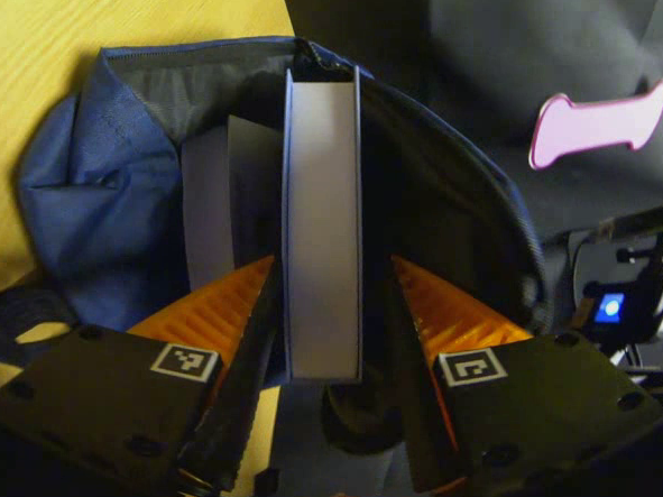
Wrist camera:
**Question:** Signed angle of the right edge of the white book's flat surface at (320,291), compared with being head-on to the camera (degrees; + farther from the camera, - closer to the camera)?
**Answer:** -2

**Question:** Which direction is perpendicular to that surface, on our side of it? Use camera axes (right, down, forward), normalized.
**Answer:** x=-0.01, y=0.07, z=-1.00

